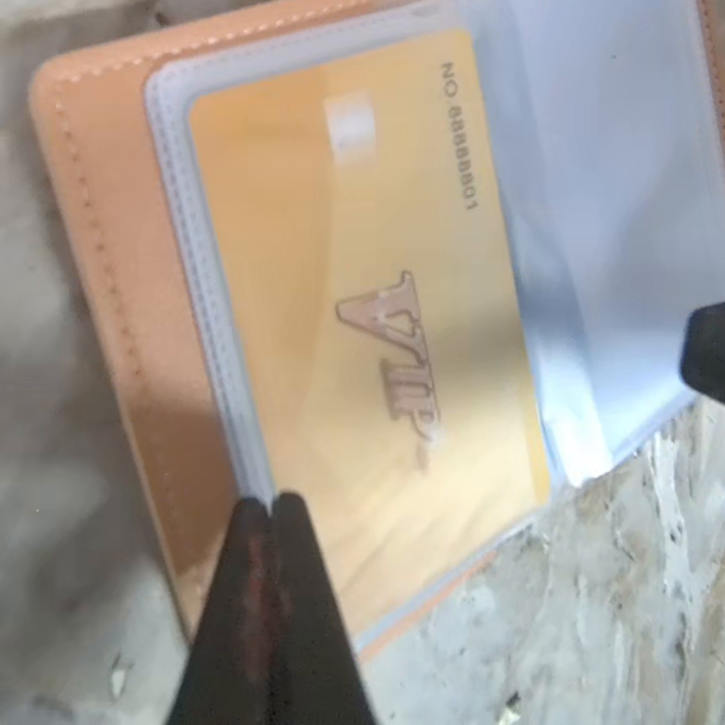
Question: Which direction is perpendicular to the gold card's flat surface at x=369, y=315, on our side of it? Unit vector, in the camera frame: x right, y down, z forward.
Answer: (0.57, 0.25, -0.78)

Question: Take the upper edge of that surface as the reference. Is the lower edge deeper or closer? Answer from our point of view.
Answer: deeper

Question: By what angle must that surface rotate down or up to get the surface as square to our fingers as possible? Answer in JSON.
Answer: {"turn": "down", "degrees": 26}

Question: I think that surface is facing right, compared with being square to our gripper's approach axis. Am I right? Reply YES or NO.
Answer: YES

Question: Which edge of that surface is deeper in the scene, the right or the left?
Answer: right

